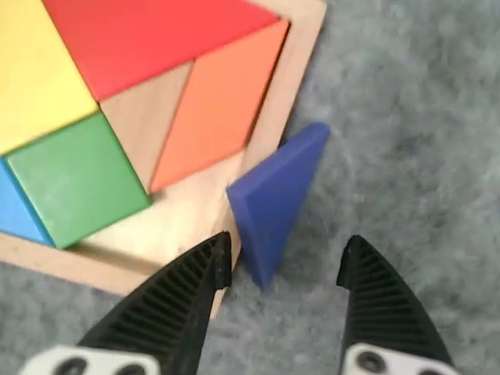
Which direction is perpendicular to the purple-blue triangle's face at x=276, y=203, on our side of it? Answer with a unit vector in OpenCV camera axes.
(0.64, 0.31, -0.71)
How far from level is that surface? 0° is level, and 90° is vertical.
36°
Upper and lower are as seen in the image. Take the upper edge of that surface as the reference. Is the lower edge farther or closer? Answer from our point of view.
farther
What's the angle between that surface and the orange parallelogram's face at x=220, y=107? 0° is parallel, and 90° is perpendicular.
38°
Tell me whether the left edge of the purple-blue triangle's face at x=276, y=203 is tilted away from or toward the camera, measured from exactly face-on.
toward the camera
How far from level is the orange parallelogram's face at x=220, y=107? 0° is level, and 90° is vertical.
3°
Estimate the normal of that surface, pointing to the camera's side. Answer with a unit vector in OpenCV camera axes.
(0.07, 0.12, -0.99)
